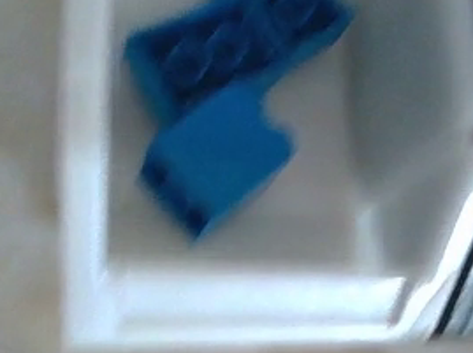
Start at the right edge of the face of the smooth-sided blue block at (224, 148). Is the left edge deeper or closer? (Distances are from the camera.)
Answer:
Closer.
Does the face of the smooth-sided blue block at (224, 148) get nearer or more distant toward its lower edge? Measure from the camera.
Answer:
Nearer.
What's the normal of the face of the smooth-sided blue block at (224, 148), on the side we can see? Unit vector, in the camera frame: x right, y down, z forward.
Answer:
x=0.24, y=-0.34, z=-0.91
